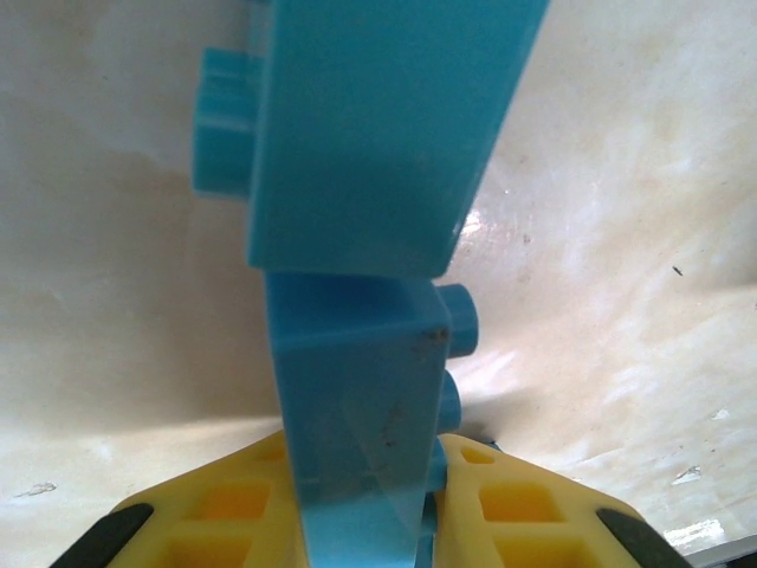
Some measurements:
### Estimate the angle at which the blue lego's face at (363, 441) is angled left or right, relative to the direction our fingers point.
right by 11 degrees

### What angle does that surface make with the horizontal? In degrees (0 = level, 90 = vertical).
5 degrees

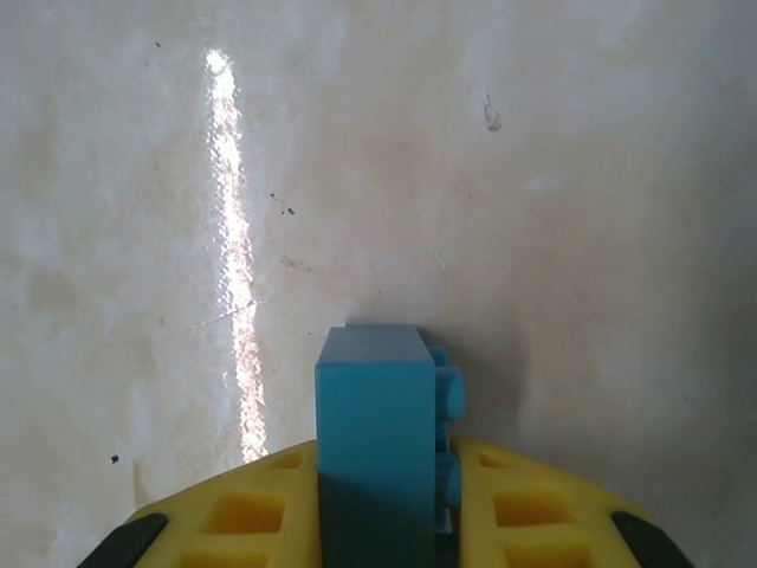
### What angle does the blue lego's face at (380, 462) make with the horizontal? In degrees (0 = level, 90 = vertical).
2 degrees

